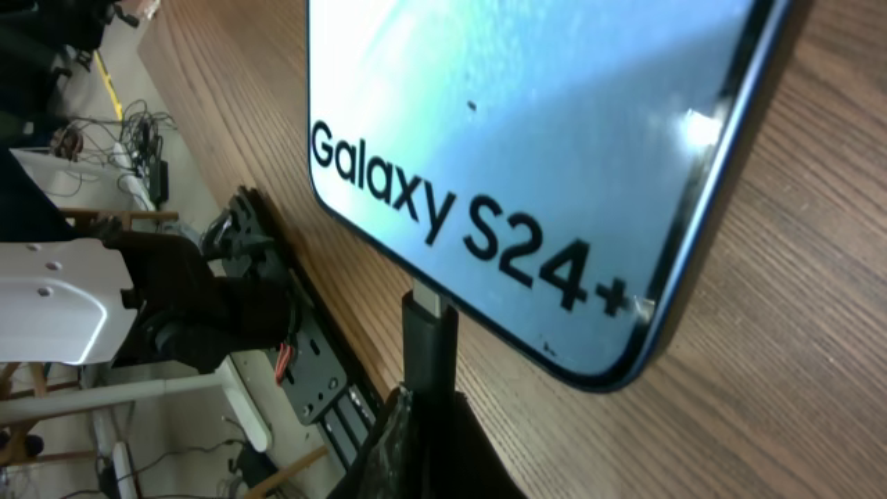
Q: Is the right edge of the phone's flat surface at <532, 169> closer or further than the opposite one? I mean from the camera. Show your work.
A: Normal (right, down, forward): [-0.72, 0.18, -0.67]
Result: closer
